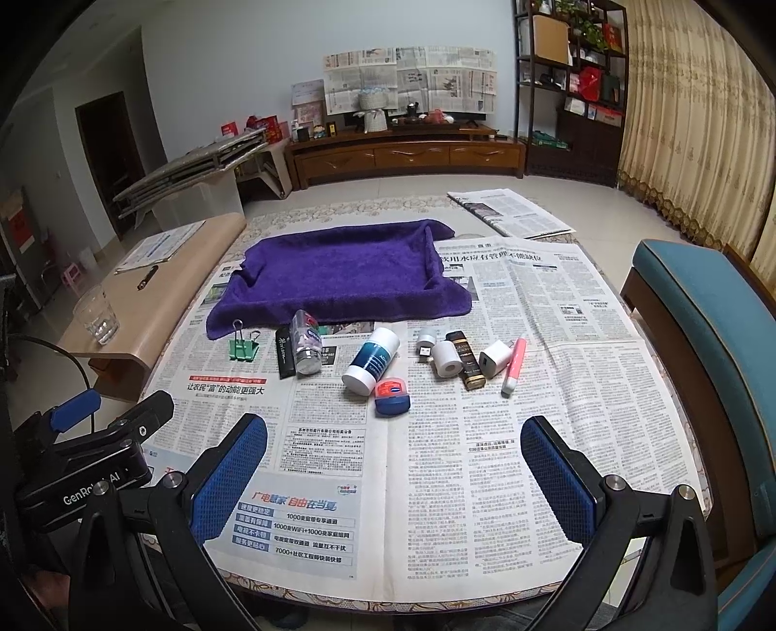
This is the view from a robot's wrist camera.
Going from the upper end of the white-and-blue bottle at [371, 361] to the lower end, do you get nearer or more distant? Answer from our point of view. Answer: Nearer.
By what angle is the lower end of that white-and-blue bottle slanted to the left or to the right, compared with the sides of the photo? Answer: 33° left.
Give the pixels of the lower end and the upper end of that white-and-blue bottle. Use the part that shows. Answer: [352, 392] and [391, 330]
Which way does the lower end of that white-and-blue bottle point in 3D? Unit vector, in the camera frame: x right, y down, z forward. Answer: [-0.46, 0.66, -0.59]
